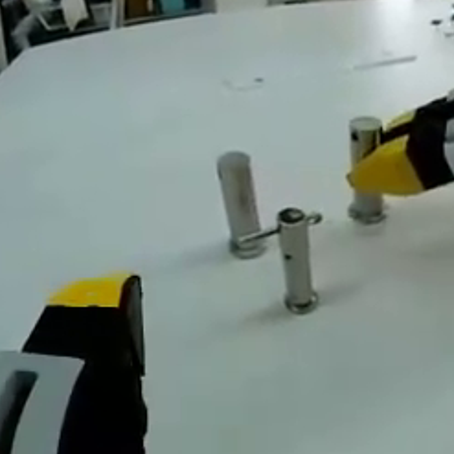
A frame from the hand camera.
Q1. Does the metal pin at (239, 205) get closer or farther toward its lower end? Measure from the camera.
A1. Farther.

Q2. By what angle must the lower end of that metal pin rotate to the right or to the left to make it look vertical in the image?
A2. Turn it left by 6 degrees.

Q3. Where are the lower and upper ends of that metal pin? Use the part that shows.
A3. (245, 258) and (234, 151)

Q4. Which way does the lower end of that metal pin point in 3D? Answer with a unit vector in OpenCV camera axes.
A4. [0.10, 0.77, 0.63]

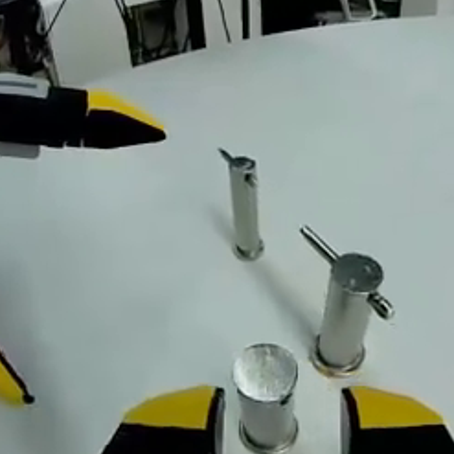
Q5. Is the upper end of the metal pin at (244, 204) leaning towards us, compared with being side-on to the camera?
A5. Yep.

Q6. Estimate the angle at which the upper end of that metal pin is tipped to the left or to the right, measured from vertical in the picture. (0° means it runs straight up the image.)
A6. Left by 4 degrees.

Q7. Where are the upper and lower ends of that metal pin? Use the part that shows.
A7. (240, 147) and (248, 260)

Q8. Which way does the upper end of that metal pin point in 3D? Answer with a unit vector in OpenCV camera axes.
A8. [-0.09, -0.73, -0.68]

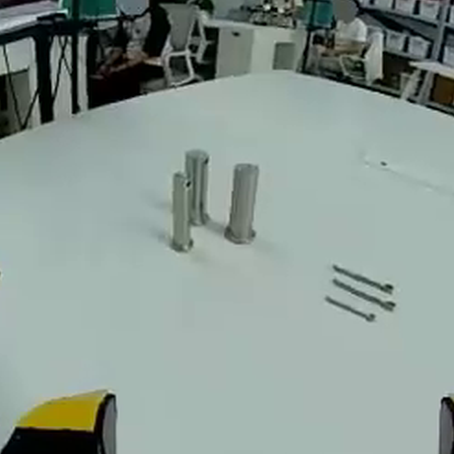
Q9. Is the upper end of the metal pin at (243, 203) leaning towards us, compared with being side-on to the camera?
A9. Yep.

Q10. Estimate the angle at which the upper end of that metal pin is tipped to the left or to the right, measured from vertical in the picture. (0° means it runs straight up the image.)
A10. Right by 4 degrees.

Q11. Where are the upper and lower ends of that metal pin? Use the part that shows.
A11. (246, 164) and (240, 243)

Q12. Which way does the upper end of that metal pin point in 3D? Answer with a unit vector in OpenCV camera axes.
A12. [0.04, -0.85, -0.53]

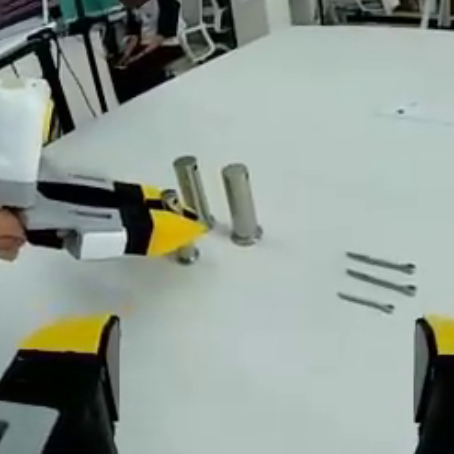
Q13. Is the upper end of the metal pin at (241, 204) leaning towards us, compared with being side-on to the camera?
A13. Yep.

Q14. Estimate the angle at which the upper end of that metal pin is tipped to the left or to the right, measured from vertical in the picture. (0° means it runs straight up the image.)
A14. Left by 11 degrees.

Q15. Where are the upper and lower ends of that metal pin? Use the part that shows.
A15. (233, 163) and (249, 245)

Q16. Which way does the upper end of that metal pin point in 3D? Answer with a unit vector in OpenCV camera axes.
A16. [-0.18, -0.78, -0.60]

